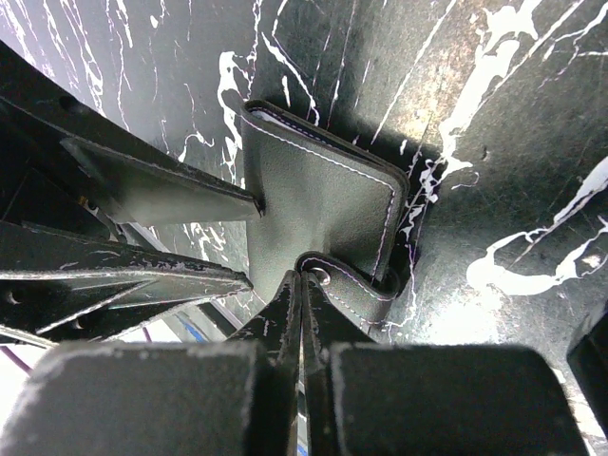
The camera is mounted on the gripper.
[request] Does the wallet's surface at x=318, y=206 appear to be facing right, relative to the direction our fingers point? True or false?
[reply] False.
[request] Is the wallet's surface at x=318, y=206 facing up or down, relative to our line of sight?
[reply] Down.
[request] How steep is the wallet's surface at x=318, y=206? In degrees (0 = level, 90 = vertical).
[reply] 1°.
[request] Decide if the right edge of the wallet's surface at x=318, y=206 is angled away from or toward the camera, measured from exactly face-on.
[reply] Toward.
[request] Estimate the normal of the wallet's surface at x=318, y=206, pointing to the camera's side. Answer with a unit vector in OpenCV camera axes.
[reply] (-0.67, 0.44, -0.60)
